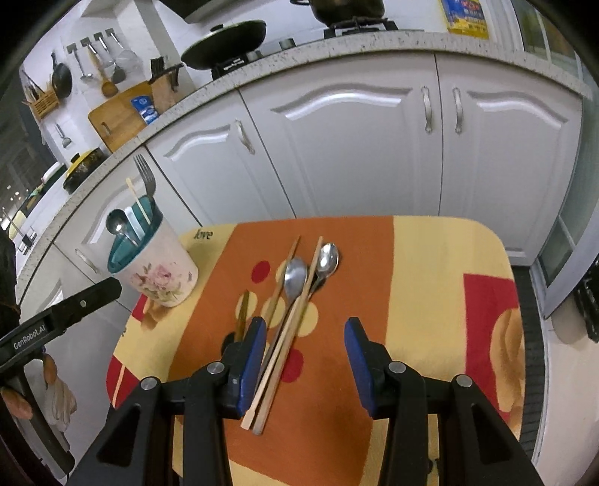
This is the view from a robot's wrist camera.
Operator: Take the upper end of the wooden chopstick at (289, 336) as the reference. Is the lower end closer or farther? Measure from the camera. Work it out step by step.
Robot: Ends: lower (254, 434); upper (323, 236)
Axis, upper to lower (right, down, forward): (-0.31, 0.77, -0.56)
Result: closer
